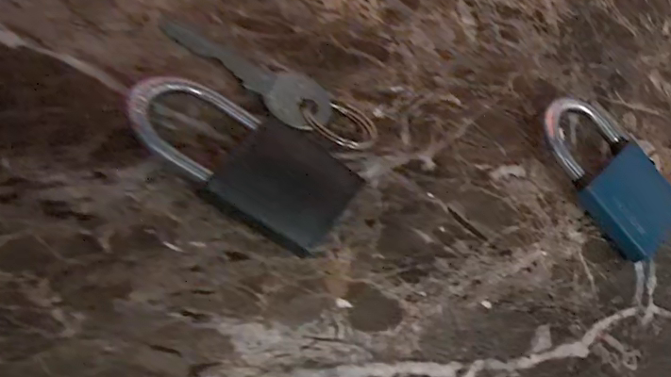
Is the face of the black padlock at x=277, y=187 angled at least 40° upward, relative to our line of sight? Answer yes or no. no
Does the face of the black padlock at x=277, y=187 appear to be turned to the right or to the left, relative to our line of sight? right
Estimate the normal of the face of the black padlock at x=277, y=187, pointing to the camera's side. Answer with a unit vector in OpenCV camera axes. x=0.28, y=-0.34, z=-0.90
